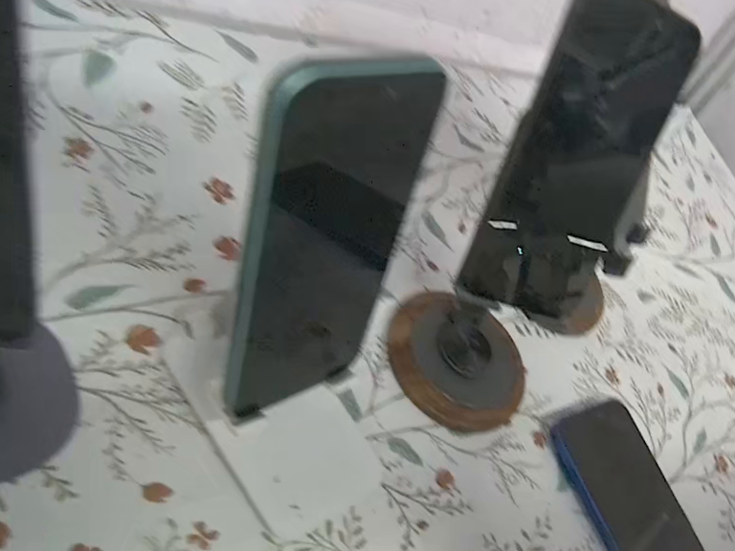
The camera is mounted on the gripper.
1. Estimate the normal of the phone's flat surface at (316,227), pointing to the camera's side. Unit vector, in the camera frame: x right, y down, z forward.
(0.60, 0.62, -0.50)
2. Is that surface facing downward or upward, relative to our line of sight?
downward
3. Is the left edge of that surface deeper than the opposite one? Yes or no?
no
